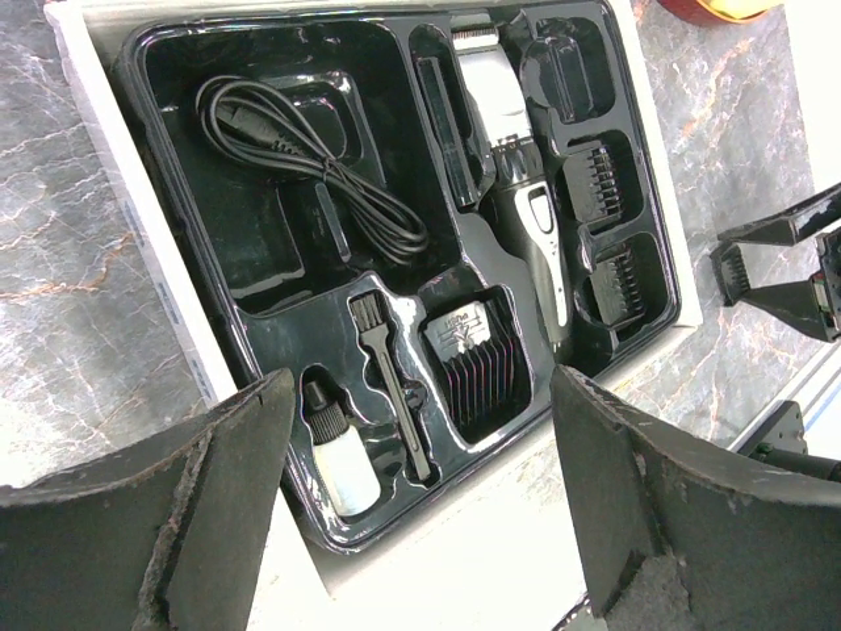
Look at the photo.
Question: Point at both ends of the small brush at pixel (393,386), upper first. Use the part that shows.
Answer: (361,296) and (425,480)

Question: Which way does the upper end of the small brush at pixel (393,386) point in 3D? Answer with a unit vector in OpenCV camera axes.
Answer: x=-0.31, y=-0.94, z=-0.13

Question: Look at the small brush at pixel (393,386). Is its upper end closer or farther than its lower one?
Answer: closer

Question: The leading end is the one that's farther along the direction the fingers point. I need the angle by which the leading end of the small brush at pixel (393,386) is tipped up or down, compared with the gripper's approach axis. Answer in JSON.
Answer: {"direction": "up", "degrees": 48}

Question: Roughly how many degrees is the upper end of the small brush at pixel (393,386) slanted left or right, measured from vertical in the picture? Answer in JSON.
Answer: {"direction": "left", "degrees": 19}

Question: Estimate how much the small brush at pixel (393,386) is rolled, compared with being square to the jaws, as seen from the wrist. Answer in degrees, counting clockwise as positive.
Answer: -23

